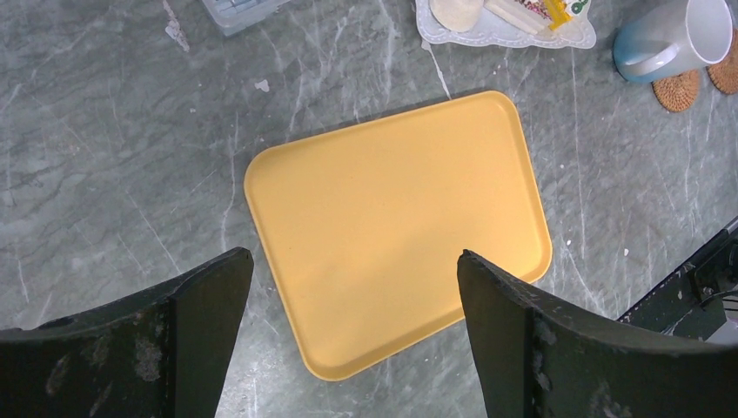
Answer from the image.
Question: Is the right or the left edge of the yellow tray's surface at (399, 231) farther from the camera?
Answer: right

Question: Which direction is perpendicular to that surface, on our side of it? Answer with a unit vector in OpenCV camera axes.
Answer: x=0.36, y=-0.01, z=-0.93

